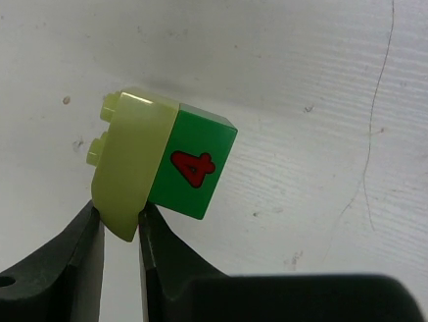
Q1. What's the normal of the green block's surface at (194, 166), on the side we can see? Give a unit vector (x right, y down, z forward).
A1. x=0.11, y=0.34, z=-0.93

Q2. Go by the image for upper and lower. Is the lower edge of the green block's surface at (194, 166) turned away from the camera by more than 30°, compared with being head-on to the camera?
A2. no

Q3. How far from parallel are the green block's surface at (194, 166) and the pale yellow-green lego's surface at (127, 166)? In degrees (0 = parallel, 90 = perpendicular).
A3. 1°

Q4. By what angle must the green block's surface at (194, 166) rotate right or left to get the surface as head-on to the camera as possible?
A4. turn it left by 4°

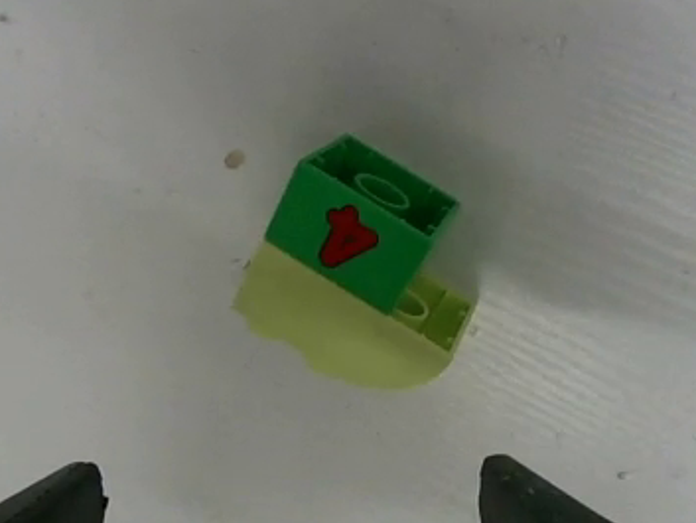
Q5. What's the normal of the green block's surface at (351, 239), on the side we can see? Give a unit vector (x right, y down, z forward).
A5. x=-0.28, y=0.25, z=-0.93

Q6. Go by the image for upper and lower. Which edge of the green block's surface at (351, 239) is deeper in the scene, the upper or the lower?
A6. lower

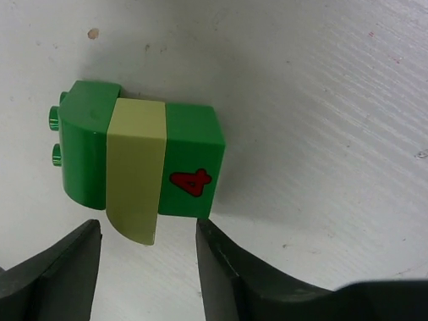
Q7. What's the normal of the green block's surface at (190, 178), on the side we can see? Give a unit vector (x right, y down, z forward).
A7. x=0.12, y=0.49, z=-0.86

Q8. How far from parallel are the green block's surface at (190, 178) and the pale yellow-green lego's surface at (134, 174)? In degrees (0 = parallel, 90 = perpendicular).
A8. 2°

